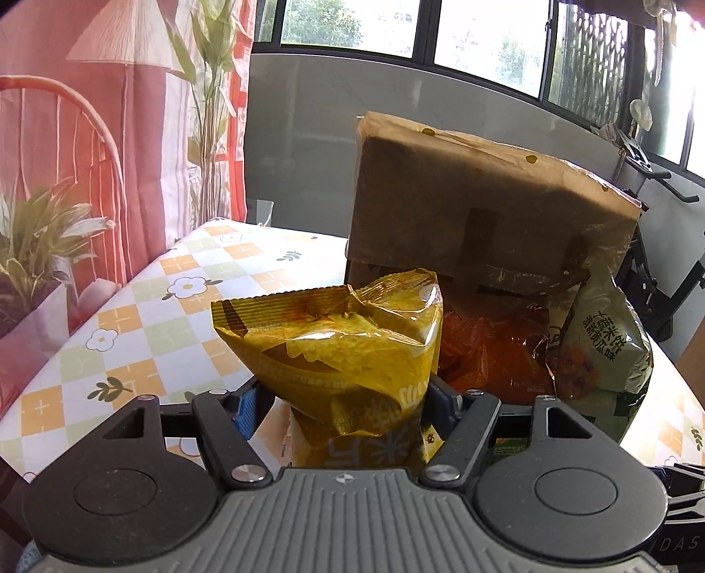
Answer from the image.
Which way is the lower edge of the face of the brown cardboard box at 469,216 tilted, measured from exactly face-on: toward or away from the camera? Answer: away from the camera
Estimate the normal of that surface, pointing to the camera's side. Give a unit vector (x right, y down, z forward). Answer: [-0.12, 0.50, -0.86]
